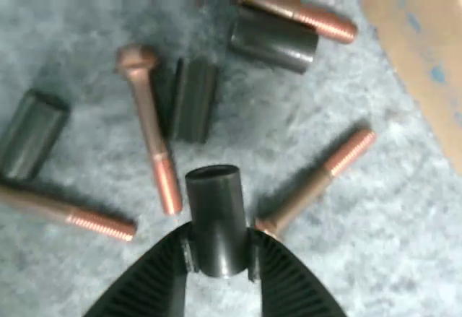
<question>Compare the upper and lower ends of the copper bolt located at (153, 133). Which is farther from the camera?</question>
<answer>The lower end.</answer>
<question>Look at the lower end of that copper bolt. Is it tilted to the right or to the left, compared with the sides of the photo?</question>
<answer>To the right.</answer>
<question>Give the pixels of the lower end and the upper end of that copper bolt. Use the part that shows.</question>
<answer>(173, 214) and (130, 44)</answer>
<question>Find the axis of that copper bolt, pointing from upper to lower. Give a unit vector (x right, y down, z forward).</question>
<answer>x=0.17, y=0.95, z=0.25</answer>
